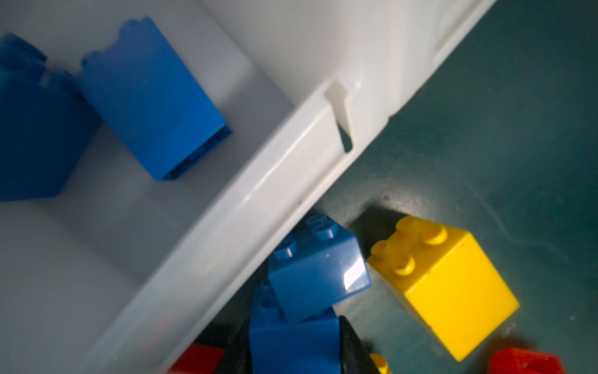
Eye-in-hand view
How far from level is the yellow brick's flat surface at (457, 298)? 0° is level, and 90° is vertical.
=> 2 deg
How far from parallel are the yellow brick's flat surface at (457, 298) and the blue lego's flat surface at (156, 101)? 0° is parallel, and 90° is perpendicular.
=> 2 deg
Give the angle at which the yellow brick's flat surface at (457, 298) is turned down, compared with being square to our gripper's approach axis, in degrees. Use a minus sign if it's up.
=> -20
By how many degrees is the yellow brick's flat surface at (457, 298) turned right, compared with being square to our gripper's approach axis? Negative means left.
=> 6
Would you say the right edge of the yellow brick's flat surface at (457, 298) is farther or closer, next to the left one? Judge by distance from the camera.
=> farther
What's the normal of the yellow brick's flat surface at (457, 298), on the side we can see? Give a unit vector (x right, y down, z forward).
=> (0.13, 0.05, -0.99)
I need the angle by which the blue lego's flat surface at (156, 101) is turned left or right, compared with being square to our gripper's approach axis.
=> right by 6 deg
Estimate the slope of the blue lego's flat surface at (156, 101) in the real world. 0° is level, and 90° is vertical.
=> 1 deg
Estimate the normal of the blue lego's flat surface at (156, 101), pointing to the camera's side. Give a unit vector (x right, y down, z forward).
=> (0.13, 0.08, -0.99)
